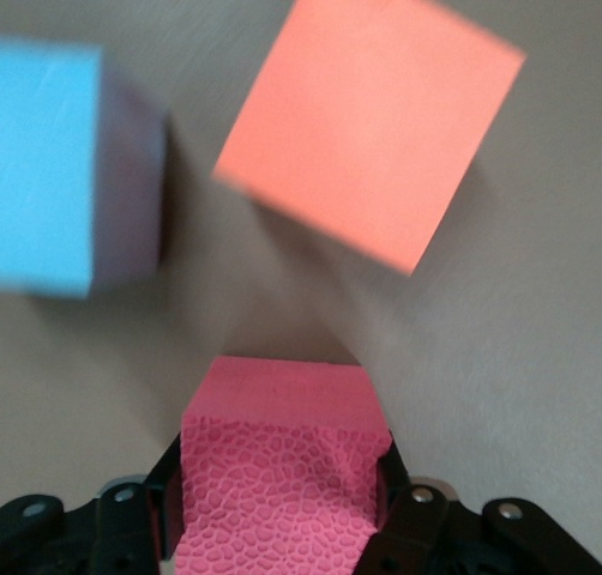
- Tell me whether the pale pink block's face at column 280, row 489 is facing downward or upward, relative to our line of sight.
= Down
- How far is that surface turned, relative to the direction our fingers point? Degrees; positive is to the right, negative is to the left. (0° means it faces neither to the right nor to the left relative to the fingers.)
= 3
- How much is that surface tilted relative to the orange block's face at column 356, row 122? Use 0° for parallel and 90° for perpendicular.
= 4 deg
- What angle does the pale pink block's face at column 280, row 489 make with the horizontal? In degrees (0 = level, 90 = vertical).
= 4 deg
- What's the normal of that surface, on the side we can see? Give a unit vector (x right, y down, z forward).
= (0.02, 0.07, -1.00)
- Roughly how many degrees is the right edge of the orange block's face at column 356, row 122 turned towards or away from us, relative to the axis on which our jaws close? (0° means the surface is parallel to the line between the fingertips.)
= 1 deg away
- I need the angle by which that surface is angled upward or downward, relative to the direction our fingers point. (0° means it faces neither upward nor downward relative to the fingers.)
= 3 deg down
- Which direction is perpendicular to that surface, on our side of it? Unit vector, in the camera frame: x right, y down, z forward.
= (-0.01, 0.13, -0.99)
